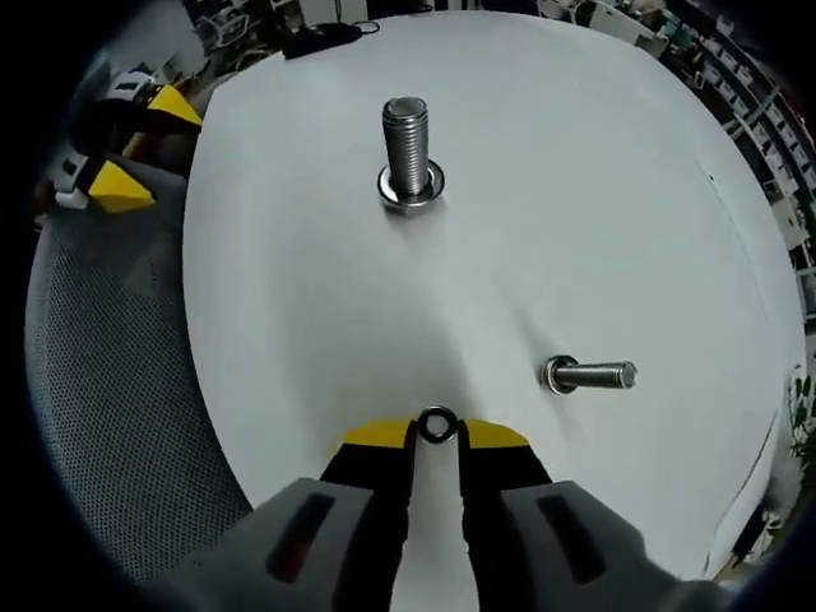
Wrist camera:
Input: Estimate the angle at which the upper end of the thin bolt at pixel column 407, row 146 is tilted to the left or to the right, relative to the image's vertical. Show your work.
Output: Ends: upper column 402, row 97; lower column 412, row 195
Result: 6 degrees left
